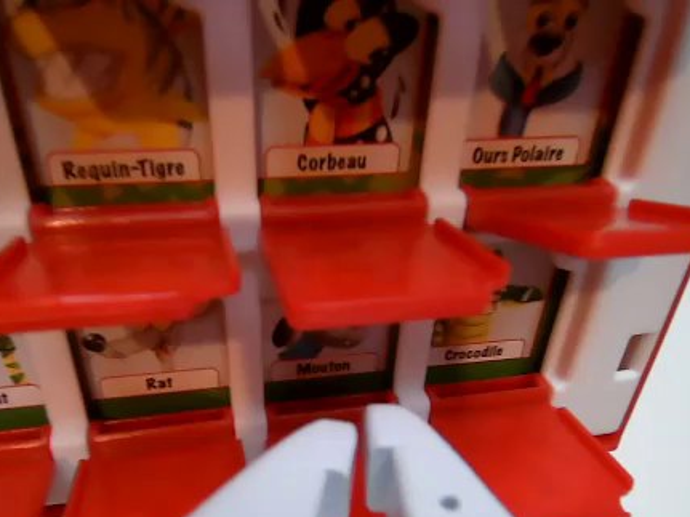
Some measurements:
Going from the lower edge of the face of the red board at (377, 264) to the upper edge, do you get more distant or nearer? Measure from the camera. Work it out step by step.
Normal (right, down, forward): (0.02, -0.96, -0.28)
Result: More distant.
